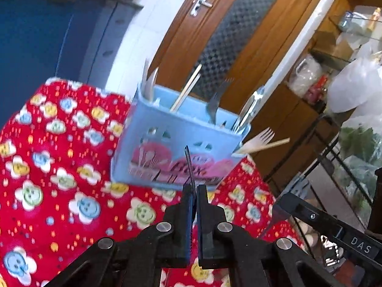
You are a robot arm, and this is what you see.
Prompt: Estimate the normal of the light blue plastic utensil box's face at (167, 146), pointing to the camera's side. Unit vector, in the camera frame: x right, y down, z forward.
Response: (0.21, 0.62, -0.75)

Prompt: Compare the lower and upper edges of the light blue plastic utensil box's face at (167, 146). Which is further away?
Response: The lower edge

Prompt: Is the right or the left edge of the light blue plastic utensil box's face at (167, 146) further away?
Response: The right edge

